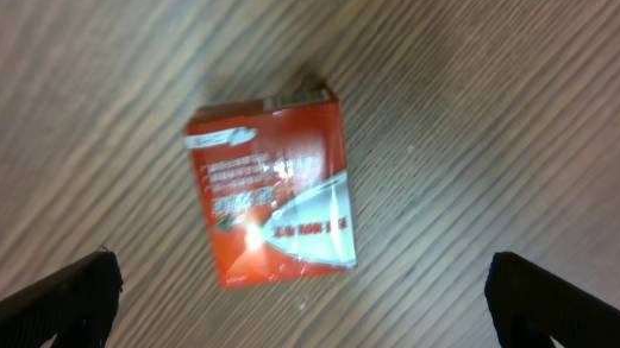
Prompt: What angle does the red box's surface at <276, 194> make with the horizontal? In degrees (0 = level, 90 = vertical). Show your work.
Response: Normal (right, down, forward): [0.10, 0.34, -0.93]
Up: [0.09, 0.35, -0.93]
Result: 1 deg

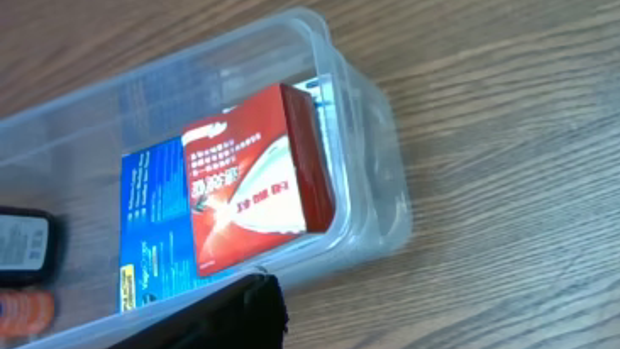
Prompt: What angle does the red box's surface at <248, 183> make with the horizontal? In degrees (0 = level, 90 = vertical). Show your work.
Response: Normal (right, down, forward): [-0.63, -0.17, -0.76]
Up: [-0.55, -0.20, -0.81]
Result: 5 deg

